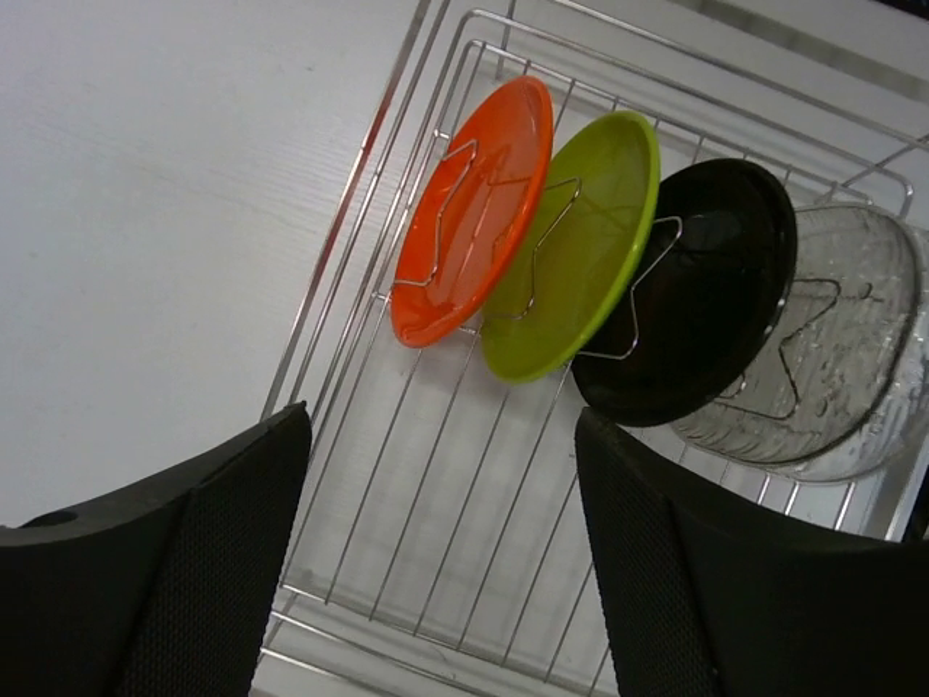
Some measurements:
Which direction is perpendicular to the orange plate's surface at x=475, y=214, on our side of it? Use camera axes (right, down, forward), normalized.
(-0.82, -0.32, -0.47)
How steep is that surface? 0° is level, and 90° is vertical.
63°
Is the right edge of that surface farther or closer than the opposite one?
closer
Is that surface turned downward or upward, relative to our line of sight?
up
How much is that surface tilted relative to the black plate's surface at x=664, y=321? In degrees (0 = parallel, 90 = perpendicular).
3°
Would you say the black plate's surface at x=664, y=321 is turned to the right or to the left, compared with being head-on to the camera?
left
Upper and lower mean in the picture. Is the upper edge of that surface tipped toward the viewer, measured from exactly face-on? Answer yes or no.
no
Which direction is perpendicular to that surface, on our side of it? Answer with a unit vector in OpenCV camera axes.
(-0.80, -0.29, -0.52)
